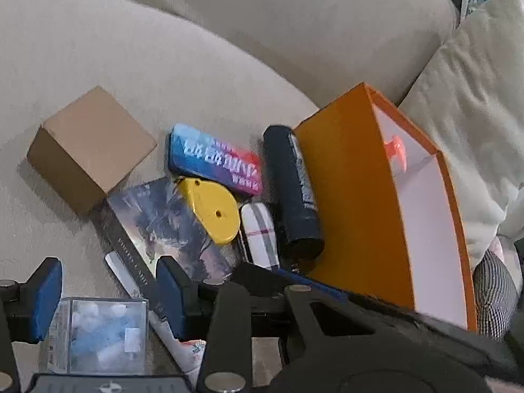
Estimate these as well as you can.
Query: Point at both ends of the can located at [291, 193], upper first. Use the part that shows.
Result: [271, 125] and [309, 261]
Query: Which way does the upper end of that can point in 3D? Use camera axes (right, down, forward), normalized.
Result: (-0.20, -0.83, 0.53)
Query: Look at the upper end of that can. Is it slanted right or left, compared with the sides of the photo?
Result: left
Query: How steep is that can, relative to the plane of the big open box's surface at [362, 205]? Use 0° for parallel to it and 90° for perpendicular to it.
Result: 3°
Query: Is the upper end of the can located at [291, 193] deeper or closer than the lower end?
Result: deeper
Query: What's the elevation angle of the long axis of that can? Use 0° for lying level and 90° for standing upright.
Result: 8°
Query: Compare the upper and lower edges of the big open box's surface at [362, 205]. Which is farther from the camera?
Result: upper
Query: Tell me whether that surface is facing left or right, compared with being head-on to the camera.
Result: left
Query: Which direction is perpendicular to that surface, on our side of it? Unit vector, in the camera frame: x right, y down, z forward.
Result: (-0.69, -0.22, -0.69)
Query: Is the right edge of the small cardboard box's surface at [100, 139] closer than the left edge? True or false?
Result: false
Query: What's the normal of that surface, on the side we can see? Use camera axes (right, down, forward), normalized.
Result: (0.69, -0.33, -0.64)
